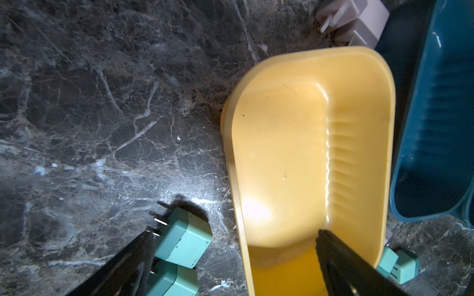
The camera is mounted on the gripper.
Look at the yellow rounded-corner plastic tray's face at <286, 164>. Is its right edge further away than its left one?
yes
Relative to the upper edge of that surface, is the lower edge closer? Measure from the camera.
no
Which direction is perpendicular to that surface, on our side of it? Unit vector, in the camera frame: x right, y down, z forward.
[0.29, 0.21, -0.93]
